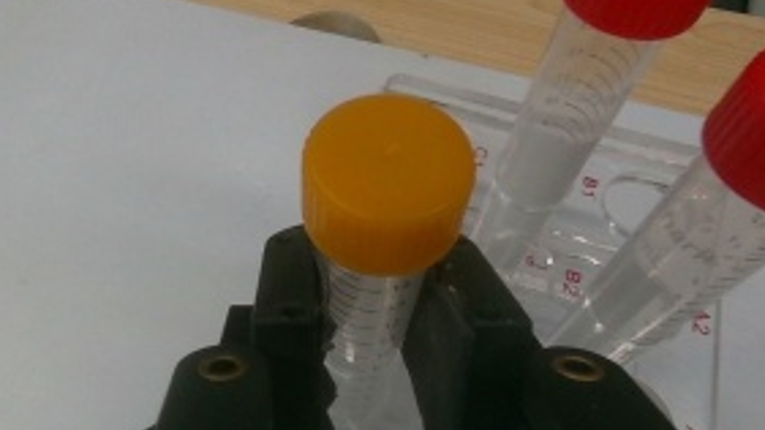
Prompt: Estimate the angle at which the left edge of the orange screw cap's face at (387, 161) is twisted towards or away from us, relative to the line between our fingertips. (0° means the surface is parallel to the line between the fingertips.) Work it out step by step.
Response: Normal (right, down, forward): (0.08, -0.52, -0.85)
Line between the fingertips: (0.99, 0.01, 0.13)
Result: Away by 2 deg.

